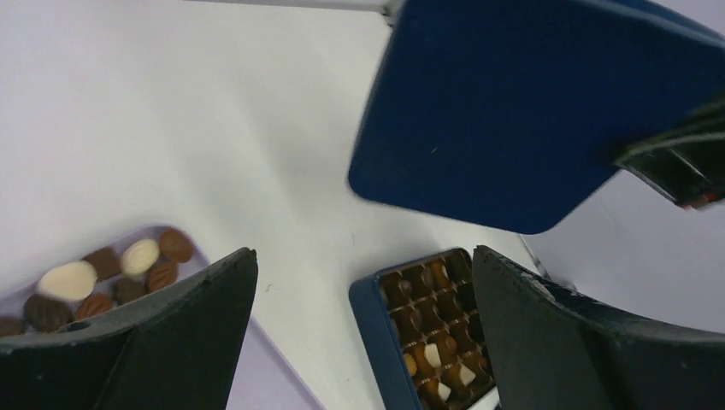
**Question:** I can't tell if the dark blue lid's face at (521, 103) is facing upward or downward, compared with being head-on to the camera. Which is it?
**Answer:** Down.

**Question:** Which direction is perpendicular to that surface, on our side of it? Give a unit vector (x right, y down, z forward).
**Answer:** x=-0.06, y=0.76, z=-0.65

